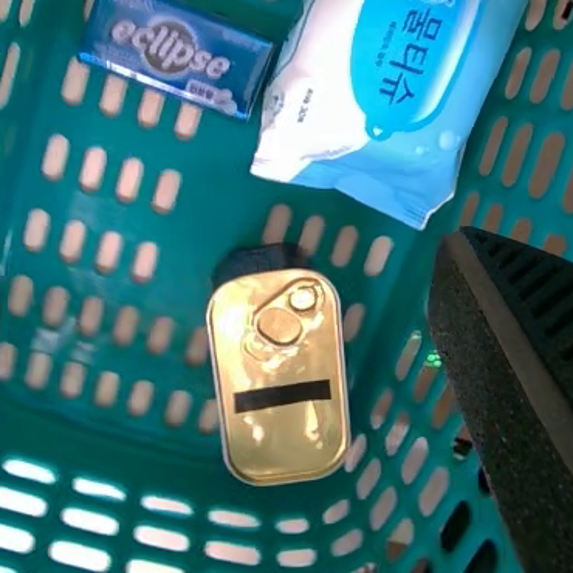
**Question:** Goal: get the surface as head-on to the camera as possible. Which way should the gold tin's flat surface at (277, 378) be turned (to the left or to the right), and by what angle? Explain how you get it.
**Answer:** Normal (right, down, forward): (0.12, 0.35, -0.93)
Result: turn it 7 degrees left

